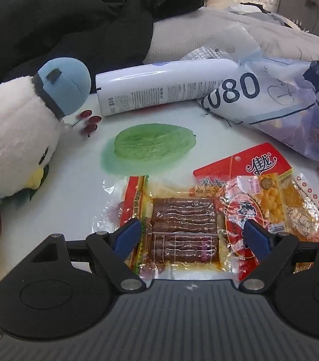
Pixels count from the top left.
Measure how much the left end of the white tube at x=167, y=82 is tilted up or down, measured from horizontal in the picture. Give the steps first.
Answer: Ends: left x=98, y=99; right x=238, y=72
Result: 11° down
